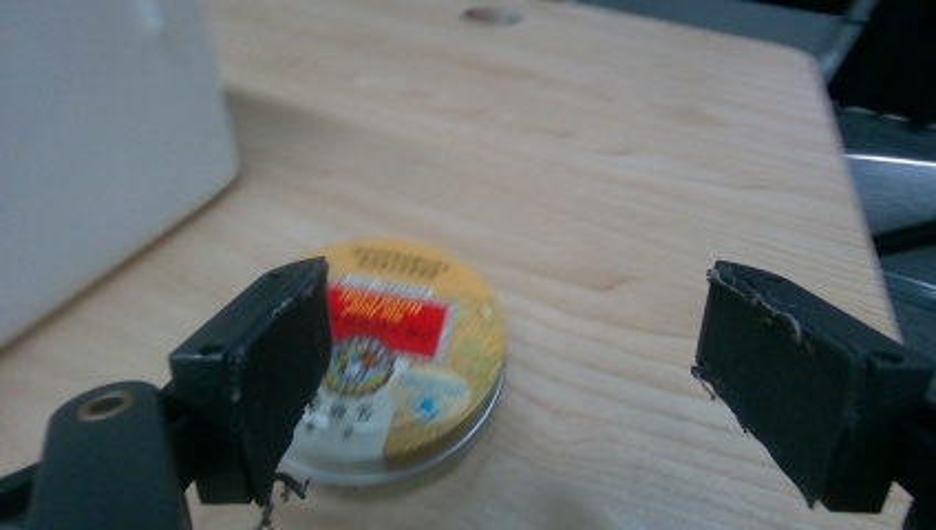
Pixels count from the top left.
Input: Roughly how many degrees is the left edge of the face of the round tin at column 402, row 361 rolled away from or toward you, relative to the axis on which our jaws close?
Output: toward by 4 degrees
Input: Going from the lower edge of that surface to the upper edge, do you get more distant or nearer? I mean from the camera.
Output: more distant
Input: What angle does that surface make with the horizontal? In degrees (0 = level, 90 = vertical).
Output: 1 degree
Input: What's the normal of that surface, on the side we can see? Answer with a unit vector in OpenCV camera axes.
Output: [0.07, -0.72, -0.69]
